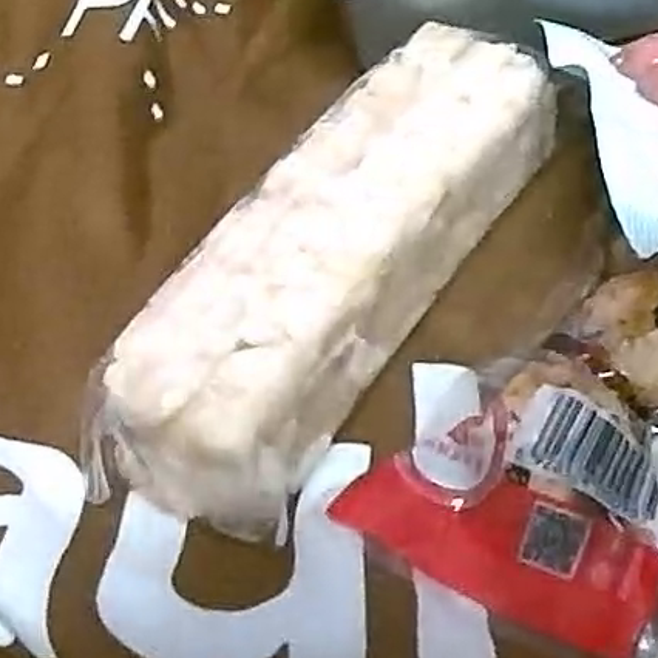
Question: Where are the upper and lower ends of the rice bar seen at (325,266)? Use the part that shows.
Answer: (531,52) and (140,496)

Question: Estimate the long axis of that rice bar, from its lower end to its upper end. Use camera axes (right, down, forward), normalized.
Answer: [0.51, -0.62, 0.59]

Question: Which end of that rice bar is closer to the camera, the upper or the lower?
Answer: lower

